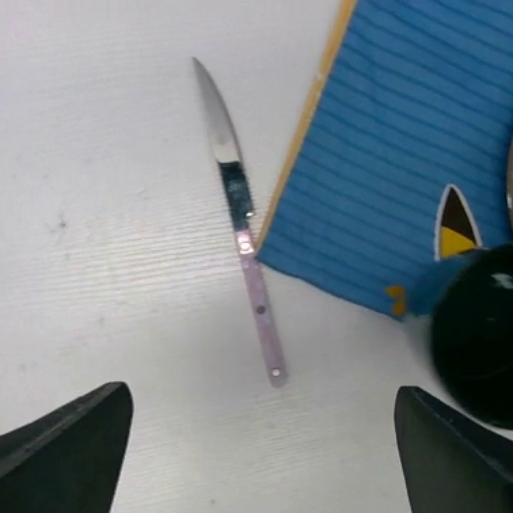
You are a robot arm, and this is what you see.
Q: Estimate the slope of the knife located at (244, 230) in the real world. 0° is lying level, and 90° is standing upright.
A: 1 degree
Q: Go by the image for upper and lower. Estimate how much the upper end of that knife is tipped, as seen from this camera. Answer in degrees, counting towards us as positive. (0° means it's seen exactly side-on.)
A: -6
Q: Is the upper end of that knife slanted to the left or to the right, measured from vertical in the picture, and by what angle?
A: Left by 13 degrees
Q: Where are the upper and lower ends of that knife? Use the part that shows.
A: (204, 56) and (279, 386)
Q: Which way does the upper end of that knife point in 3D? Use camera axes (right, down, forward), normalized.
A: [-0.22, -0.97, 0.05]
